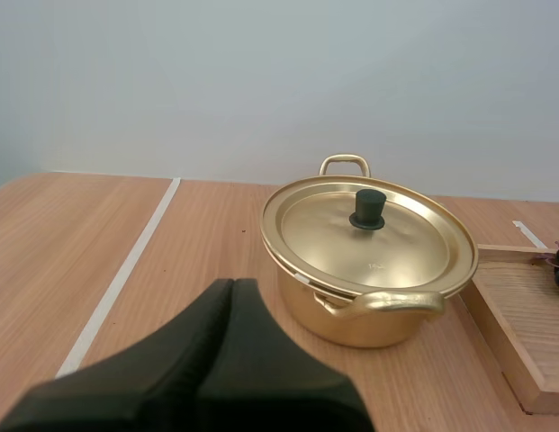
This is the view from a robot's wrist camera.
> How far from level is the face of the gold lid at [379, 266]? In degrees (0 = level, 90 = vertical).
0°
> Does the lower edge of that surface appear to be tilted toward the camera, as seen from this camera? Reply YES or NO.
YES
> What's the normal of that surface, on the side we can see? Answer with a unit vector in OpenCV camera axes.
[0.06, -0.84, -0.53]
